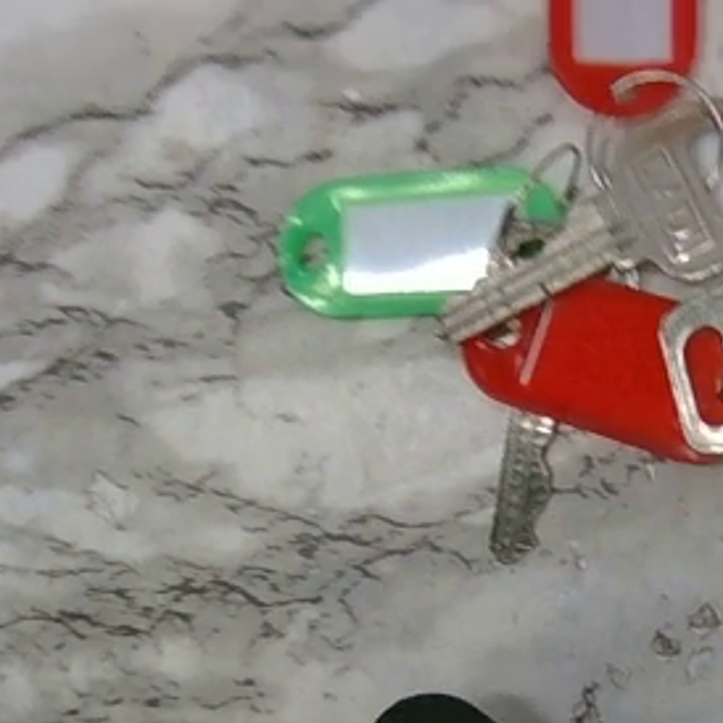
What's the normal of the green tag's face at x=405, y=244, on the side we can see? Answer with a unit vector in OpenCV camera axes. [-0.45, -0.17, -0.88]
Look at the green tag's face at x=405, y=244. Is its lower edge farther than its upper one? No.
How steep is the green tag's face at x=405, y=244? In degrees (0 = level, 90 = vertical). 2°.
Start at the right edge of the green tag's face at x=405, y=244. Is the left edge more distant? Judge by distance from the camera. Yes.
